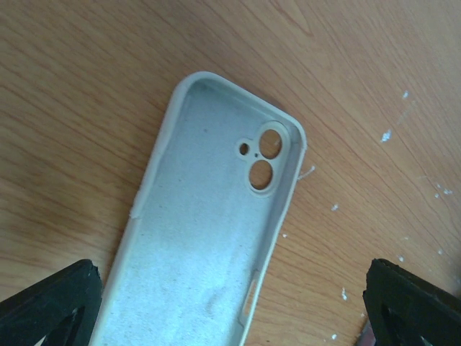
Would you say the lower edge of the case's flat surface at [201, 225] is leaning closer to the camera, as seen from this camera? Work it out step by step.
Normal (right, down, forward): (0.47, 0.09, -0.88)
Result: no
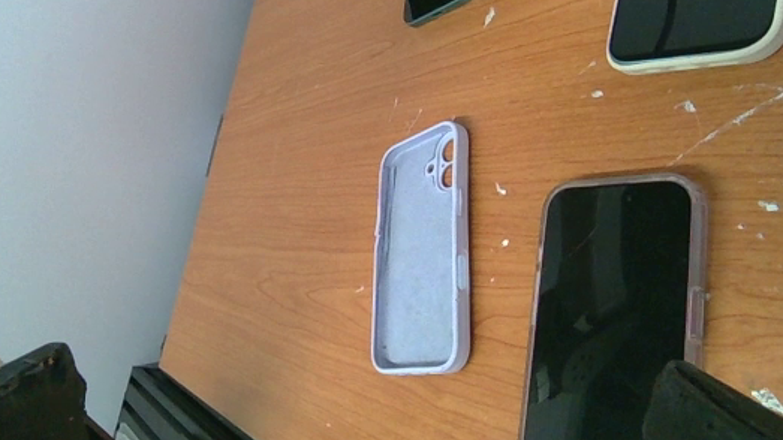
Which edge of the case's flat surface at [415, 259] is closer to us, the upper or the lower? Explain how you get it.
Normal (right, down, forward): (-0.77, -0.23, -0.60)
Result: the lower edge
